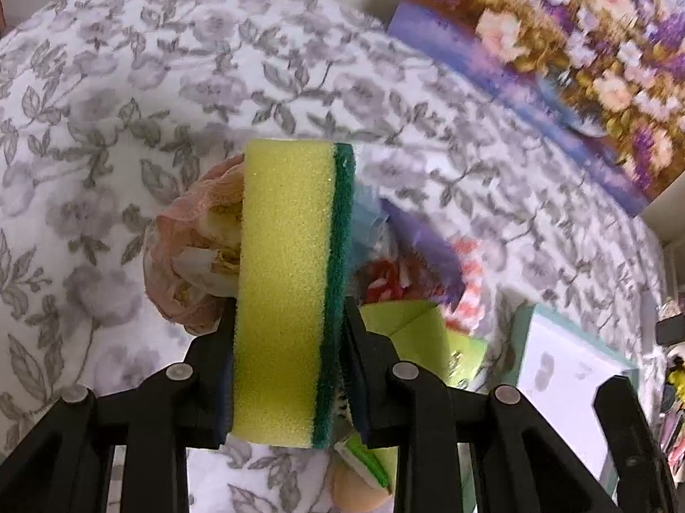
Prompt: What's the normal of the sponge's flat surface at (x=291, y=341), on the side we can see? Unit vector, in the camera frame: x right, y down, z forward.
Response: (0.10, 0.00, -0.99)

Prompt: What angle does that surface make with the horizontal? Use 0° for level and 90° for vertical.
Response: 23 degrees

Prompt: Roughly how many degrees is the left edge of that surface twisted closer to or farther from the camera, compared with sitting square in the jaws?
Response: 4 degrees farther

